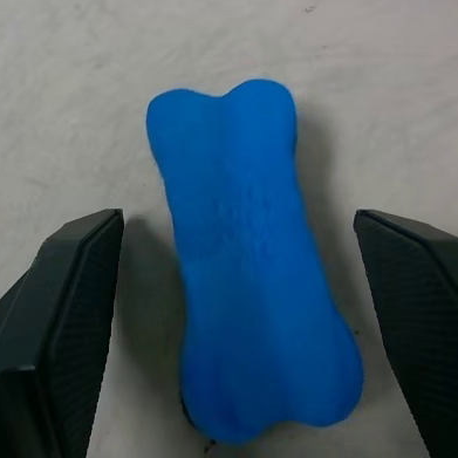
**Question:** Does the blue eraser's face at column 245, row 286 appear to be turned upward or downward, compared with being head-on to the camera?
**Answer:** upward

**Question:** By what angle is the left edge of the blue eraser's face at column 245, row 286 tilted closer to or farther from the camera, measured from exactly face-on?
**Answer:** 0 degrees

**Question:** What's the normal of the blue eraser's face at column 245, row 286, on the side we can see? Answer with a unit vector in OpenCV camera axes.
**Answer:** (-0.04, -0.35, -0.94)

